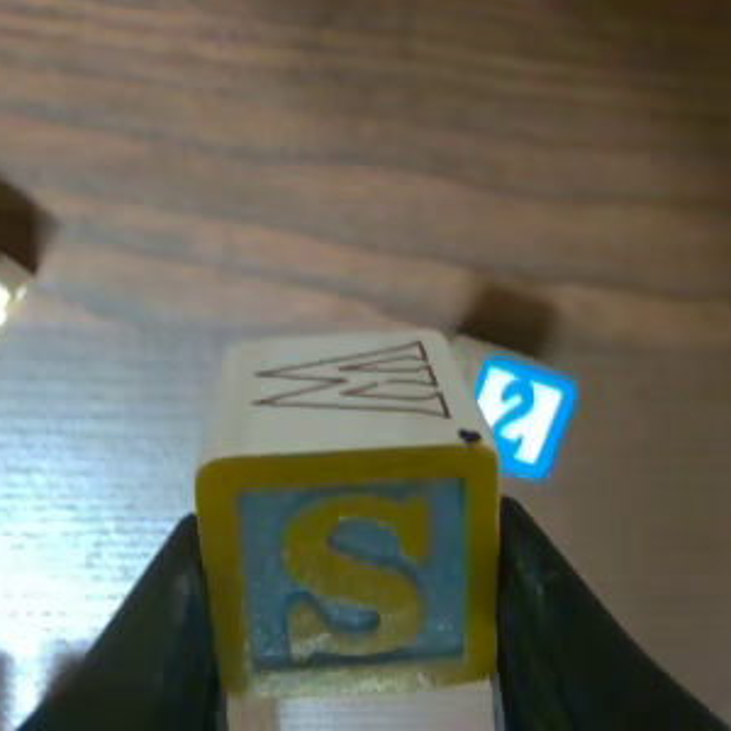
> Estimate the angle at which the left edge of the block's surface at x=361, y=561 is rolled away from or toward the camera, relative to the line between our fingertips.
Toward the camera by 1°
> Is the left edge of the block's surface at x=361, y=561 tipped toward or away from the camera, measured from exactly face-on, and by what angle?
Toward the camera by 3°
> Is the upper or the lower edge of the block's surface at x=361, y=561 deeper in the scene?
The lower edge
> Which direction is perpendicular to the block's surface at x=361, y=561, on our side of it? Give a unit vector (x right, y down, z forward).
x=0.06, y=0.30, z=-0.95
